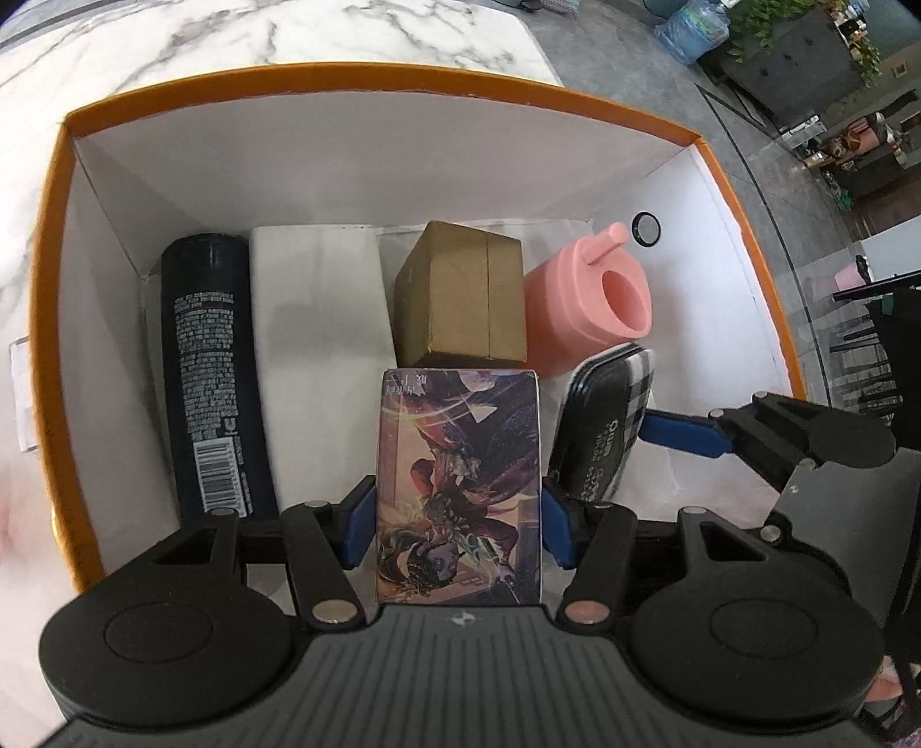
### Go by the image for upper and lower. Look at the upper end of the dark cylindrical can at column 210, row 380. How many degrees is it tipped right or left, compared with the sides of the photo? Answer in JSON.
{"direction": "left", "degrees": 7}

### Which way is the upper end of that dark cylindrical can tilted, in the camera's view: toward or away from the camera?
away

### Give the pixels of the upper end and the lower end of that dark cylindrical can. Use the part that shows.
column 203, row 233 and column 236, row 525

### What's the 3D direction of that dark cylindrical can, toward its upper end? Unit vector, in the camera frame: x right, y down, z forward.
[-0.23, -0.96, 0.16]

